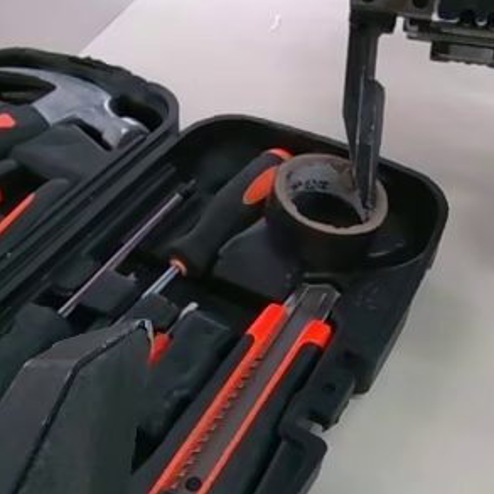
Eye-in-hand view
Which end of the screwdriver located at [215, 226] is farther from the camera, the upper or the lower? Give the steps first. Ends: upper [284, 149]; lower [146, 304]
Axis, lower to upper (right, down, forward): [0.53, -0.64, 0.56]
Result: Upper.
